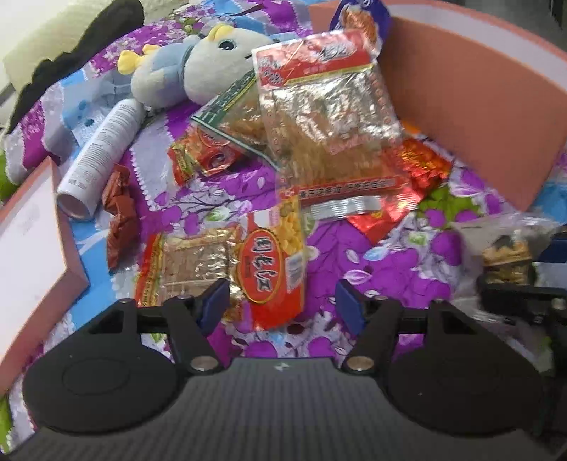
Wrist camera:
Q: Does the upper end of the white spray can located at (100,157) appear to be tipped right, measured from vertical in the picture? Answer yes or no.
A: yes
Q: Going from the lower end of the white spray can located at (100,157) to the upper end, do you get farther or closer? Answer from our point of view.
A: farther
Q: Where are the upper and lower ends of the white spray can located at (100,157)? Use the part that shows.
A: (138,101) and (69,216)
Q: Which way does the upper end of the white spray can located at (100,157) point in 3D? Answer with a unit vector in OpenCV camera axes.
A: (-0.01, -0.84, 0.55)
